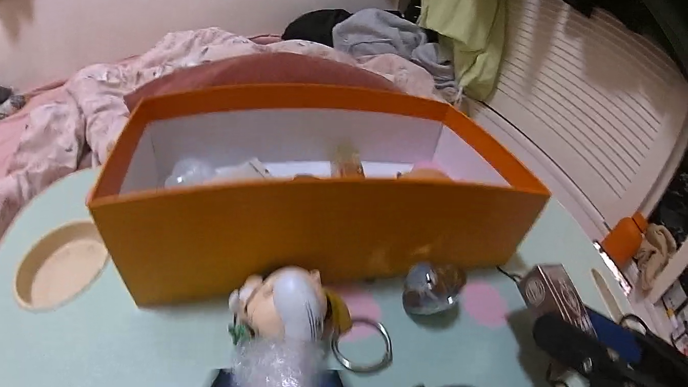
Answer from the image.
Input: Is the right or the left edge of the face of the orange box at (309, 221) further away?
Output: the right edge
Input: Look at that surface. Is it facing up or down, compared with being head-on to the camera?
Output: down
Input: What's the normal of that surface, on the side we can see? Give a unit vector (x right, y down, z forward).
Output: (0.30, 0.59, -0.75)
